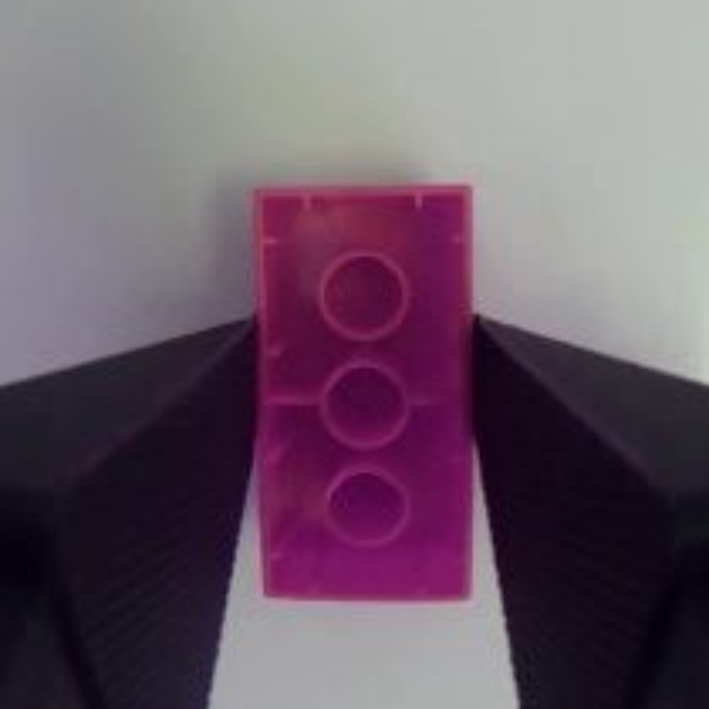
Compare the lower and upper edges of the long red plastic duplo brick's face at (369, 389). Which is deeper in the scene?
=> Lower
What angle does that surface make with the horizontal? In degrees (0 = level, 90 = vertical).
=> 2 degrees
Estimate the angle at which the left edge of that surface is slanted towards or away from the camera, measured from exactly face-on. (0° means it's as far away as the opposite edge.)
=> 5 degrees away
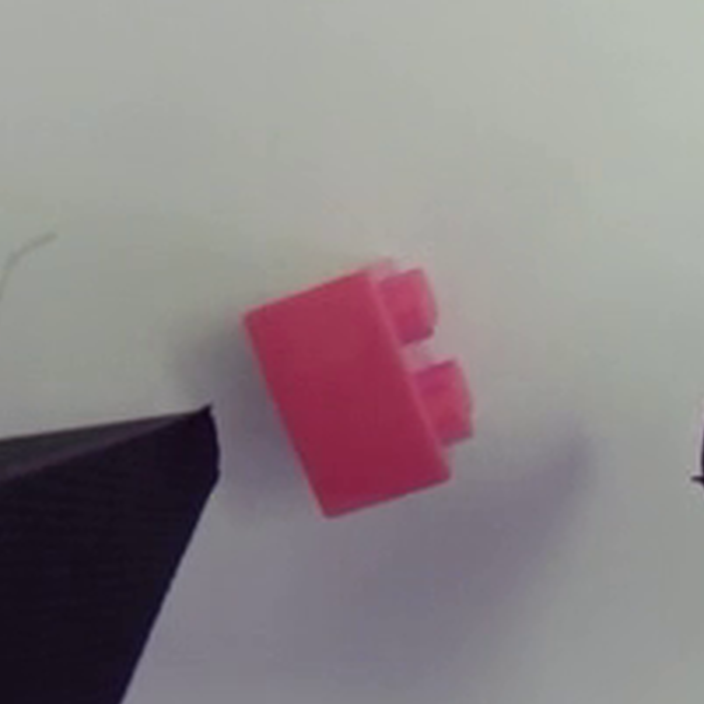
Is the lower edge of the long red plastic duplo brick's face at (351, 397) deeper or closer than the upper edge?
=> Deeper
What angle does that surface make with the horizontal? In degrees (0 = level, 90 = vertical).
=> 1 degree
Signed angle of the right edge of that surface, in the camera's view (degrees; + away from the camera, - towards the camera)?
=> -10
